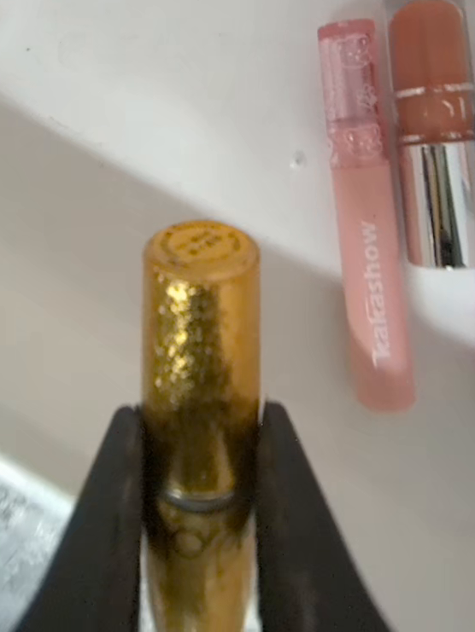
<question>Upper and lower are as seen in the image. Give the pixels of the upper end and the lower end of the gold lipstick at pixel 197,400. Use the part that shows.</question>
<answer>198,221 and 197,631</answer>
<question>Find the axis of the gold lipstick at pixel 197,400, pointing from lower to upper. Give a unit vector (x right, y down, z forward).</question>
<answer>(0.01, -0.91, -0.42)</answer>
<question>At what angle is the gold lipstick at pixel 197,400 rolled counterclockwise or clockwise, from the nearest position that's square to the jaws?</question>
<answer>0°</answer>
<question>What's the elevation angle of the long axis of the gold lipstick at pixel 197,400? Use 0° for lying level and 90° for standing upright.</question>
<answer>10°</answer>
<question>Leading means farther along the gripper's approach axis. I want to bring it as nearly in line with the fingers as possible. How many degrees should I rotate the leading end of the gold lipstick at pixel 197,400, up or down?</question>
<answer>turn it down by 70°</answer>
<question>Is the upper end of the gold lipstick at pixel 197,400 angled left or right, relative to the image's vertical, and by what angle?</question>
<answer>0°</answer>
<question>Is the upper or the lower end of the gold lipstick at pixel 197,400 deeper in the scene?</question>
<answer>lower</answer>
